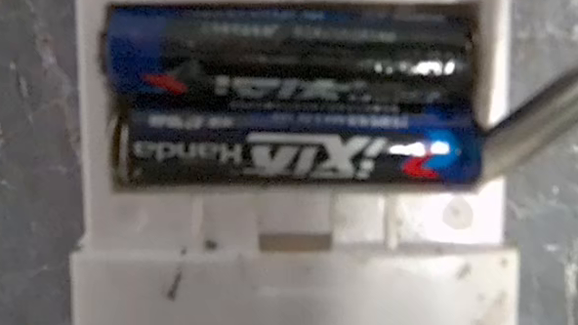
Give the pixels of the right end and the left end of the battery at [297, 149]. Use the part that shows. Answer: [480, 148] and [115, 150]
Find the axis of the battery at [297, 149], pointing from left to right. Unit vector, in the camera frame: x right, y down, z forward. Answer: (1.00, 0.00, -0.03)
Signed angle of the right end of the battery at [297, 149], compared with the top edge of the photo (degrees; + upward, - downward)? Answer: 0
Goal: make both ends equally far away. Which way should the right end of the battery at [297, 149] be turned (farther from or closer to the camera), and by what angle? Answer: Turn it 1 degree farther from the camera.
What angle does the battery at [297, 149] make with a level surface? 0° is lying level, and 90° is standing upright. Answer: 13 degrees.
